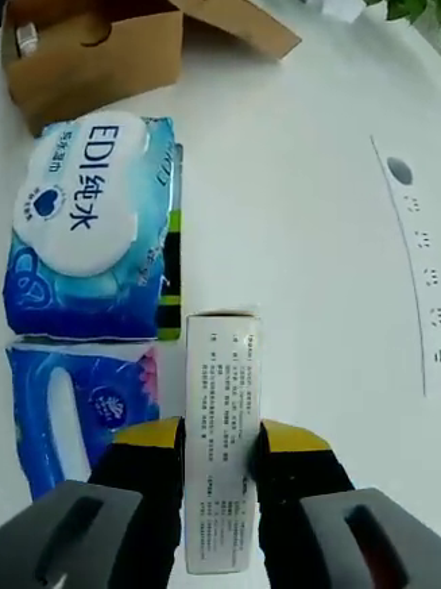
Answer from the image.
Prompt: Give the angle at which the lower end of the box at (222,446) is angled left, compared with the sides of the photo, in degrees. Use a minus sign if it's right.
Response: 0

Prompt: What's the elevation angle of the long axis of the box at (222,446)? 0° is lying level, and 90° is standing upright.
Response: 0 deg

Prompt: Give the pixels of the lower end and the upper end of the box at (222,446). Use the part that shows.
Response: (222,574) and (222,313)

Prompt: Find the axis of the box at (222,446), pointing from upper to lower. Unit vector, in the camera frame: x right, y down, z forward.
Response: (0.00, 0.99, -0.16)

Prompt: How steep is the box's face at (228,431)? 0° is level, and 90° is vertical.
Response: 3 deg

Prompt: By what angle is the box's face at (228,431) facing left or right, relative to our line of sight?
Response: Right by 10 deg

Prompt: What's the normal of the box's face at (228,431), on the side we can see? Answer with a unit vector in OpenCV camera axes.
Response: (0.13, -0.20, -0.97)

